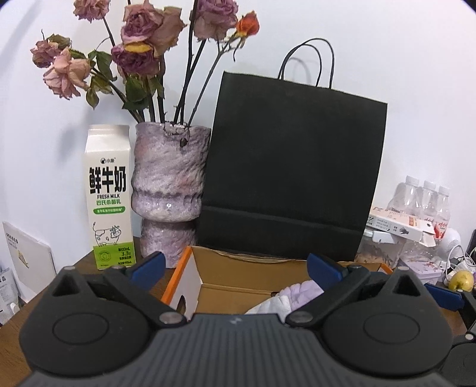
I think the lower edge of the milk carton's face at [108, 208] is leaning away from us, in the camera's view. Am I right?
yes
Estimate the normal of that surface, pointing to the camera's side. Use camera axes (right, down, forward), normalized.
x=0.52, y=0.26, z=-0.81
